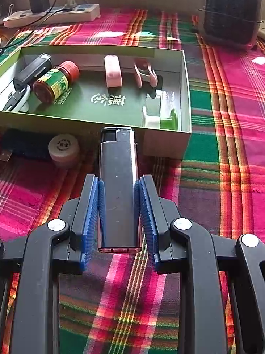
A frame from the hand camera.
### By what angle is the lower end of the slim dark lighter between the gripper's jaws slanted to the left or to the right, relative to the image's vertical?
3 deg to the right

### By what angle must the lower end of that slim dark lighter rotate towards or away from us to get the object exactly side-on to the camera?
Turn it 18 deg away from us

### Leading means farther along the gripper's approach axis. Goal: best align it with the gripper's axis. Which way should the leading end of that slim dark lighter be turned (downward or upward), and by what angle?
Turn it 42 deg downward

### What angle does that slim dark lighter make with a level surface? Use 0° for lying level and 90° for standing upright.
12 deg

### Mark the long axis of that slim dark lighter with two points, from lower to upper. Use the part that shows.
x=121, y=252 and x=115, y=127

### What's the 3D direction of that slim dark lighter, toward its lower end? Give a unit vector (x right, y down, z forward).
(0.07, 0.94, -0.34)

